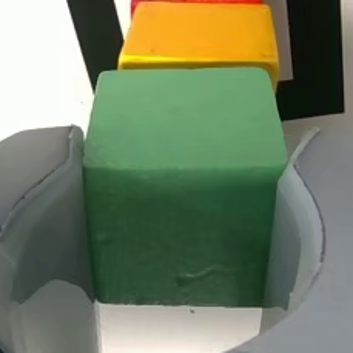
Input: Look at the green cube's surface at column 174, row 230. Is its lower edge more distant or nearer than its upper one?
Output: More distant.
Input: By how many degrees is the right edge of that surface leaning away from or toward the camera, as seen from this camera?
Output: 2° toward the camera.
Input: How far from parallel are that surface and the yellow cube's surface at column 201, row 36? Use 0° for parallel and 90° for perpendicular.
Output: 79°.
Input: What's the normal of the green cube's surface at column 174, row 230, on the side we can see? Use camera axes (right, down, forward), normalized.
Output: [-0.02, 0.45, -0.89]
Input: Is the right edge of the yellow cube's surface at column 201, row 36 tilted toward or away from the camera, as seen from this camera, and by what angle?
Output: 3° away from the camera.
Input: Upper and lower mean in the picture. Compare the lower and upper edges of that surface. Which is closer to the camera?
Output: The lower edge.
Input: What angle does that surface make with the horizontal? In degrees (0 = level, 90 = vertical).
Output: 88°.
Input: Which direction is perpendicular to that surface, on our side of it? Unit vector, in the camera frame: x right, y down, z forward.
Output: [0.02, -0.79, -0.61]
